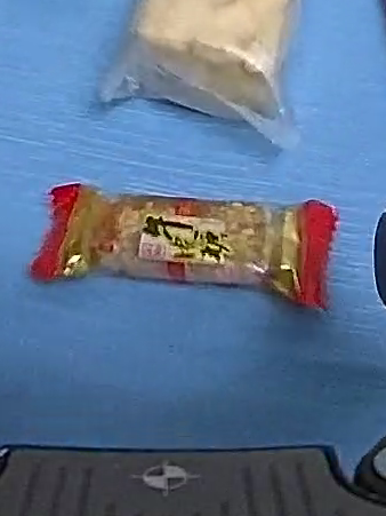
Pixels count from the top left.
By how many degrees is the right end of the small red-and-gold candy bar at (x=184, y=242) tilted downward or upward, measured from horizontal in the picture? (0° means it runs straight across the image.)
8° downward
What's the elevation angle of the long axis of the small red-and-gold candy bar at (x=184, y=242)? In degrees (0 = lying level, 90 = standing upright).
2°
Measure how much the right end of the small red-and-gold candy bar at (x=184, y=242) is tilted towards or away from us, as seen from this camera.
6° towards us
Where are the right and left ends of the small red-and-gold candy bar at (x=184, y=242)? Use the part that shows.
(x=332, y=261) and (x=37, y=219)
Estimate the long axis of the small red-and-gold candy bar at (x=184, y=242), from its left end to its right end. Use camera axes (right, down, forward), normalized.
(0.98, 0.14, -0.09)
